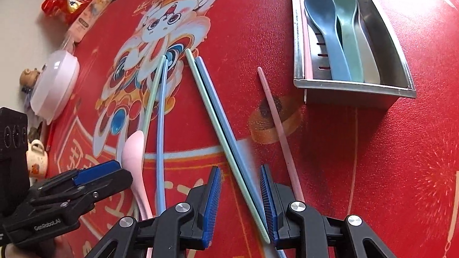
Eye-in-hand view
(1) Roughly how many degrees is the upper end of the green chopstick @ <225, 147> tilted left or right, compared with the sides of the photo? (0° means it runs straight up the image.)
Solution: 23 degrees left
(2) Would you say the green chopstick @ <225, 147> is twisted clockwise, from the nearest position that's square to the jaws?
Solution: nope
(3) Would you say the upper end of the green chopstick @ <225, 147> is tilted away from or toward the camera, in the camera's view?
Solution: away
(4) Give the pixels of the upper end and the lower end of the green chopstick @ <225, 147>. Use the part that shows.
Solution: <186, 48> and <268, 243>
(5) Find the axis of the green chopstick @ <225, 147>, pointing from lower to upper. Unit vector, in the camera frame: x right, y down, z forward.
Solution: (-0.37, -0.83, 0.42)
